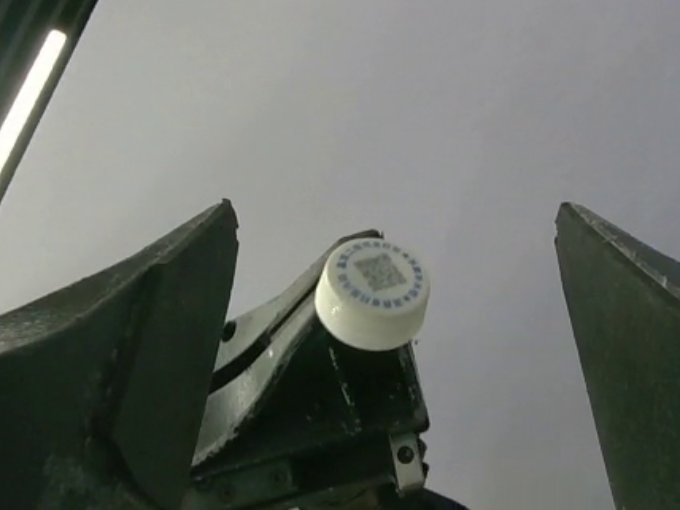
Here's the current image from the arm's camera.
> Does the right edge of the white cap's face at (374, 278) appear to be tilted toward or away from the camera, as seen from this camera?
away from the camera
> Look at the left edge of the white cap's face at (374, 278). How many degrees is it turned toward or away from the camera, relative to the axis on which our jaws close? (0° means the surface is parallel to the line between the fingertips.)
9 degrees toward the camera
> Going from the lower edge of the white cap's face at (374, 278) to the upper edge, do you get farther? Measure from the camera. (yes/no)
yes
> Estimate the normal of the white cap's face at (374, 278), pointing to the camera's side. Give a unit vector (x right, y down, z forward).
x=0.09, y=-0.72, z=-0.69
